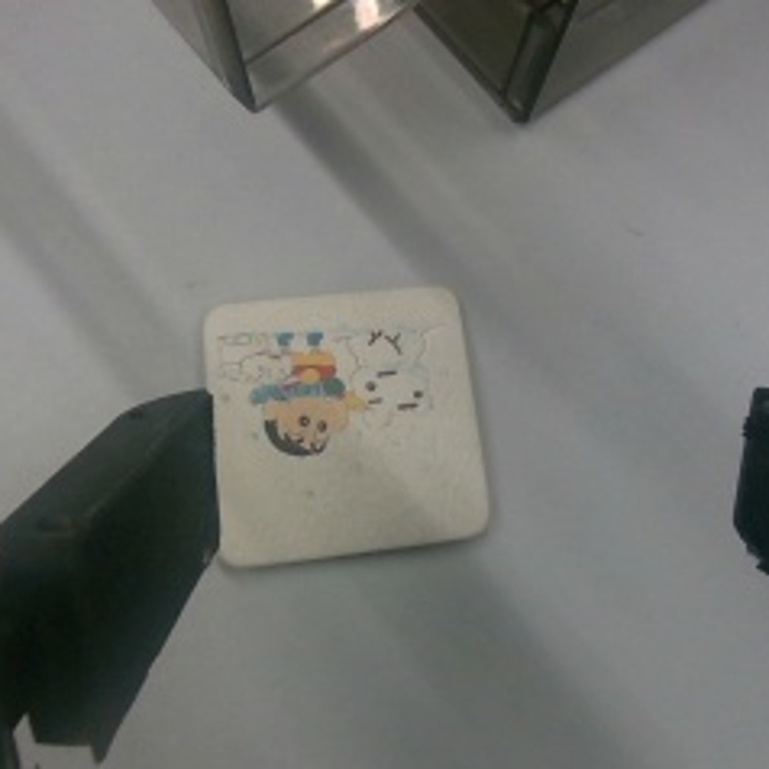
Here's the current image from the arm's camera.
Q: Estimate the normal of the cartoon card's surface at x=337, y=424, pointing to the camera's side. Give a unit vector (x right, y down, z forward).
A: x=0.05, y=-0.26, z=-0.97
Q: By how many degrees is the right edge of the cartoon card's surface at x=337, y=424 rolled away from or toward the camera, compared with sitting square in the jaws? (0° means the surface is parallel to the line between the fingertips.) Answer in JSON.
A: {"direction": "away", "degrees": 5}
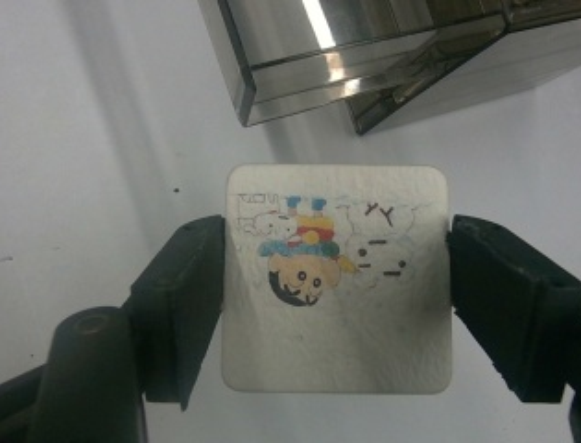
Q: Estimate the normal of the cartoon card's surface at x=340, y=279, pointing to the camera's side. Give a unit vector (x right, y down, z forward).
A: x=-0.03, y=-0.10, z=-0.99
